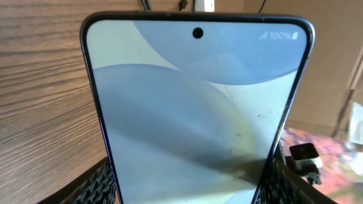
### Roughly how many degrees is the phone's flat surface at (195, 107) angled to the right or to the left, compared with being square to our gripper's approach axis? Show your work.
Normal (right, down, forward): (-0.01, 0.48, -0.88)
Fingers: (0.01, -0.44, 0.90)
Result: 0°

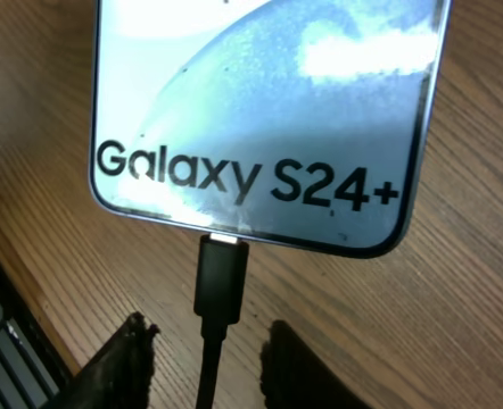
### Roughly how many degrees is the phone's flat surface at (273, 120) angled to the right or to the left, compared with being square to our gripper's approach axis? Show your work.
Normal (right, down, forward): (-0.18, 0.10, -0.98)
Fingers: (-0.08, -0.42, 0.90)
Result: to the left by 17°

